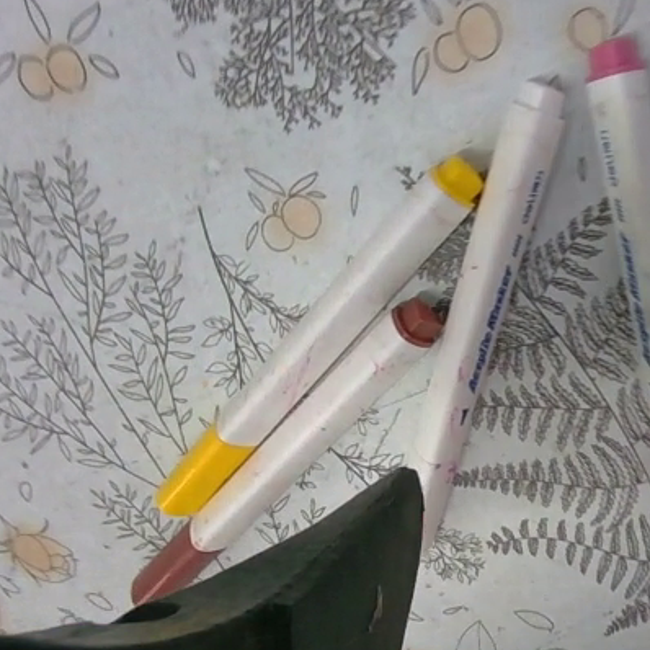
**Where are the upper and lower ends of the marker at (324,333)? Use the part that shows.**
(469,165) and (169,515)

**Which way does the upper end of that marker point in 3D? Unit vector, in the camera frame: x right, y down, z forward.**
x=0.58, y=-0.71, z=-0.40

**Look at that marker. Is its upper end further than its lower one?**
Nope.

